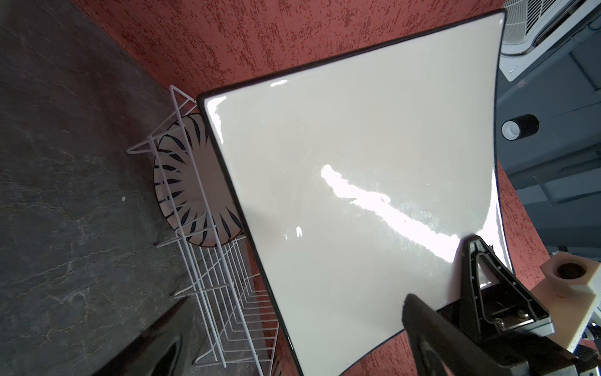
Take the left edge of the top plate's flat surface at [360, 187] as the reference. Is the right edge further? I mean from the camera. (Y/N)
Y
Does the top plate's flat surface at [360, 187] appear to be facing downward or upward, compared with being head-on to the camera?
down
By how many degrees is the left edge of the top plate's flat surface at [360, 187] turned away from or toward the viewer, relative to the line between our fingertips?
toward by 17°
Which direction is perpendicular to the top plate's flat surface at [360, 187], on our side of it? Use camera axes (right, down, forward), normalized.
x=0.31, y=0.18, z=-0.93
